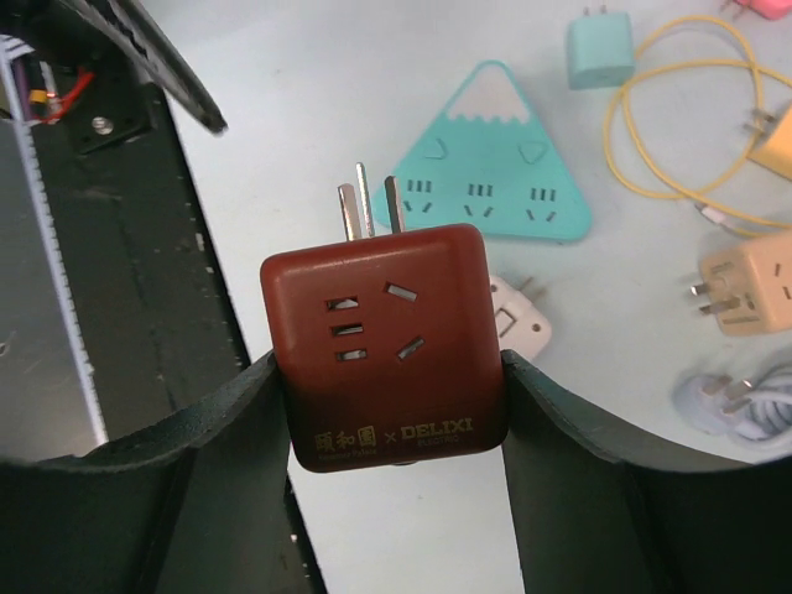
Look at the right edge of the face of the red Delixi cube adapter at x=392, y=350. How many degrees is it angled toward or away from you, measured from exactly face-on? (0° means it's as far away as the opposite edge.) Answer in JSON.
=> {"direction": "toward", "degrees": 3}
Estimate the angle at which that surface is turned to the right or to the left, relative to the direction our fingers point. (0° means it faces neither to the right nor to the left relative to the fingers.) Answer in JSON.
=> {"direction": "left", "degrees": 2}
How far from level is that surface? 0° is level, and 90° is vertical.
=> 13°
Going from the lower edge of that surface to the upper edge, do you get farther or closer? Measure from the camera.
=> closer
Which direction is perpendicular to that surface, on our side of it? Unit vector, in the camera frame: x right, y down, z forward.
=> [-0.05, 0.09, -1.00]
